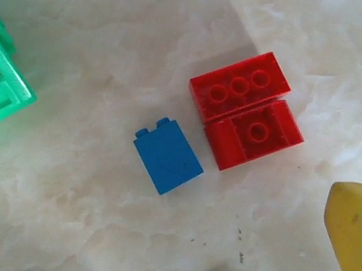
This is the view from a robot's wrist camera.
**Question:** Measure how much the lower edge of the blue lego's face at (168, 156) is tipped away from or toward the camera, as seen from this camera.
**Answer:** Toward by 4°.

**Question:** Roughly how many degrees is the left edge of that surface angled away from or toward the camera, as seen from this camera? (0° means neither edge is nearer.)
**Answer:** Toward by 1°.

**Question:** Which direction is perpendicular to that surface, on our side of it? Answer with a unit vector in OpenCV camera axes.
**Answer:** [0.05, -0.13, -0.99]

